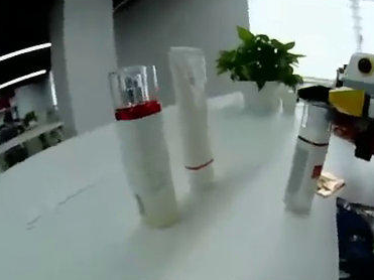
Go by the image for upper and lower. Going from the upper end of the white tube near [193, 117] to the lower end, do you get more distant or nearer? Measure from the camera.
More distant
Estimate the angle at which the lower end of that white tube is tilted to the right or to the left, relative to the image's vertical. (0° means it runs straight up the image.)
6° to the right
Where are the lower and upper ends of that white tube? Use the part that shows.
[202, 190] and [186, 45]
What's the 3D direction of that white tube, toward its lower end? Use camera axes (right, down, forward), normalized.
(0.13, 0.96, 0.23)
